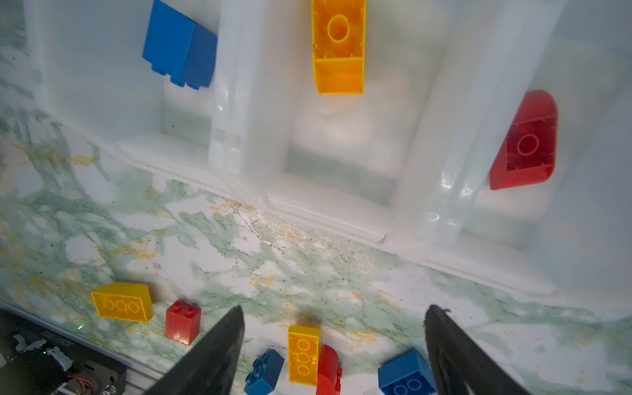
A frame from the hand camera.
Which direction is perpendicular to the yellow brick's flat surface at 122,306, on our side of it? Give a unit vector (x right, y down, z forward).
[-0.21, 0.24, -0.95]
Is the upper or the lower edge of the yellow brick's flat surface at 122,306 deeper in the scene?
Lower.
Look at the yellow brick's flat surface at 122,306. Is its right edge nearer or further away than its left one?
Nearer.
